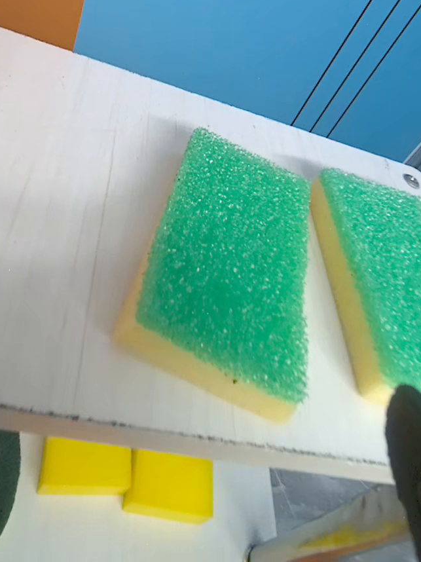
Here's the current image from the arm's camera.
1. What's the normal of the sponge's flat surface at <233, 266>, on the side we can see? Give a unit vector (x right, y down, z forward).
x=0.40, y=-0.52, z=-0.76
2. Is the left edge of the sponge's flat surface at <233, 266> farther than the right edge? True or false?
False
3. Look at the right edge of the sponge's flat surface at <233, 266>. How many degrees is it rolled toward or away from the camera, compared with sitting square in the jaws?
20° away
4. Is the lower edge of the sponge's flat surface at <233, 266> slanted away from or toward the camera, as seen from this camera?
Toward
